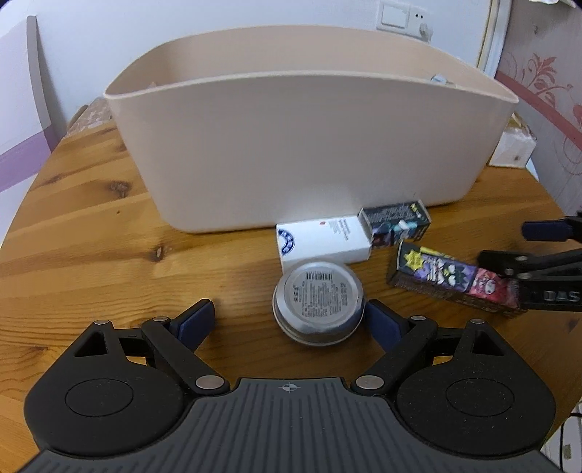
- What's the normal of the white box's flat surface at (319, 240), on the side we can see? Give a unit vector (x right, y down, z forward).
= (-0.01, -0.60, -0.80)
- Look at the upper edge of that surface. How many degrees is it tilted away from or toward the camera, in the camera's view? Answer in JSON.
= {"direction": "away", "degrees": 36}
